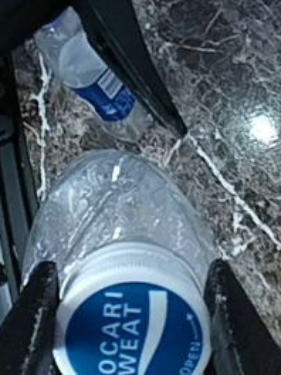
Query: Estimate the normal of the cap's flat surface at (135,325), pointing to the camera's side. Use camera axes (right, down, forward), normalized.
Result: (0.08, 0.07, -0.99)
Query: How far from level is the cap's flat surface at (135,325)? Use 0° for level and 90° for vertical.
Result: 30 deg.
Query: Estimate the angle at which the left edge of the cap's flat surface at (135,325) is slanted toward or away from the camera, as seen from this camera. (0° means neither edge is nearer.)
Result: 4 deg toward the camera.
